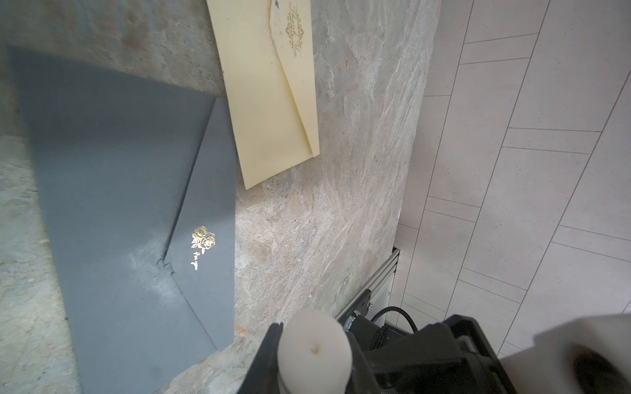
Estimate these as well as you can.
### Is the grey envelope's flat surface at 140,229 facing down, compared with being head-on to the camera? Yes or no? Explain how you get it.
Normal (right, down, forward): (0.77, 0.23, -0.59)
Result: yes

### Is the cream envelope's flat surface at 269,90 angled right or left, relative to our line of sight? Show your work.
Normal (right, down, forward): (0.78, 0.24, -0.58)
Result: right

